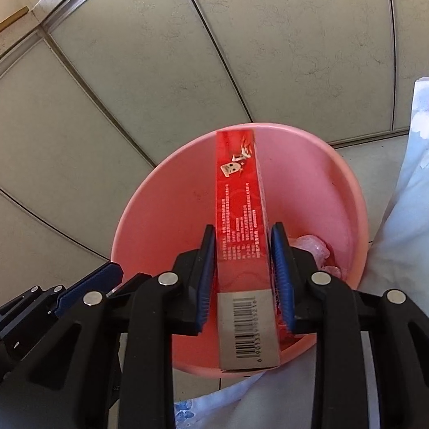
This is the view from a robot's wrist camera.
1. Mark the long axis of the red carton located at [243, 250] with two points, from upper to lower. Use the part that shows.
[238, 129] and [248, 370]
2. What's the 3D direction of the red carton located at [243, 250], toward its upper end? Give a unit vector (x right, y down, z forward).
x=0.02, y=-0.88, z=0.47
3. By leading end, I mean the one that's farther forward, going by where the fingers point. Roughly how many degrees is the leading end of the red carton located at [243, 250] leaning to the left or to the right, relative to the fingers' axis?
3° to the left
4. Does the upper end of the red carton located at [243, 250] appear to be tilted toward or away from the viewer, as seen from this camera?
Away from the viewer
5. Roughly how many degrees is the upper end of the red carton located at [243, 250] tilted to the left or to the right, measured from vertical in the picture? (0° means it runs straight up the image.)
3° to the left
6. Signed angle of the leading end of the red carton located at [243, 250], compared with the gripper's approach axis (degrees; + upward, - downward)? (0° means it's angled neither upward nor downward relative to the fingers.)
36
